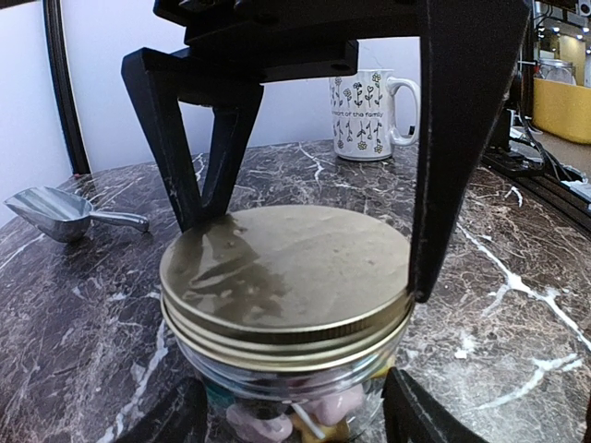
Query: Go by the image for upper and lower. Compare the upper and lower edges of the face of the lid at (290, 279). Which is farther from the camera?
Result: upper
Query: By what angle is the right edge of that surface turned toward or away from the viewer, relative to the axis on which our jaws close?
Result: toward by 2°
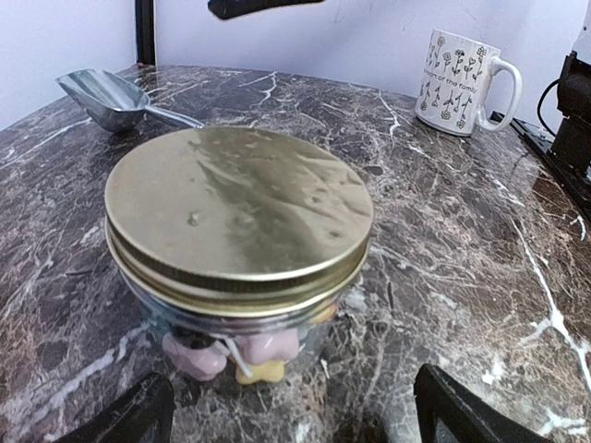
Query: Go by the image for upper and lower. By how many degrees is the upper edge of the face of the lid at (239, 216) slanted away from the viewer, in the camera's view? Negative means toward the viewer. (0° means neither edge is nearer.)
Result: 52
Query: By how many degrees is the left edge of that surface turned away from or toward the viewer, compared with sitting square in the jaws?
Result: toward by 10°
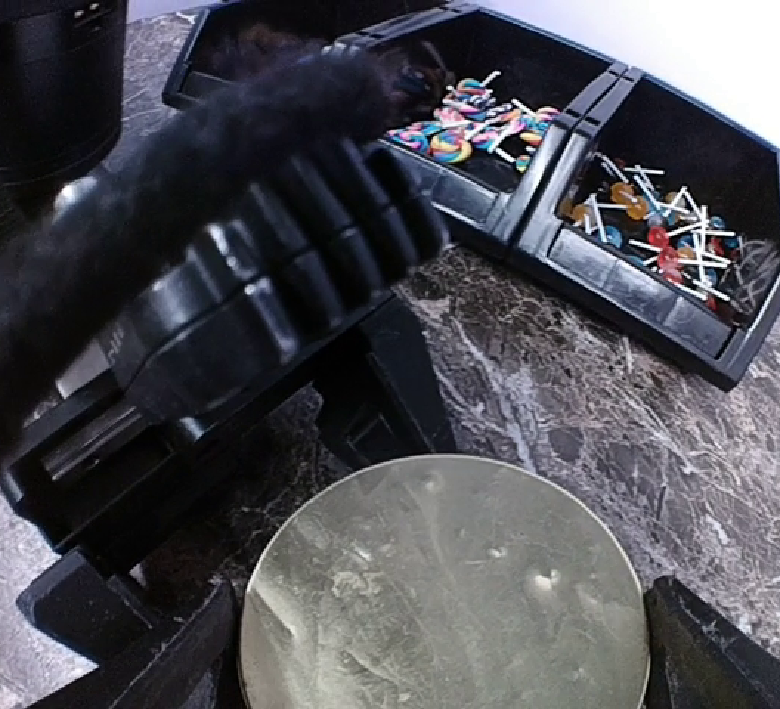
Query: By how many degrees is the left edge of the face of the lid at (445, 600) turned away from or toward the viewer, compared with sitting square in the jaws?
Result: toward by 3°
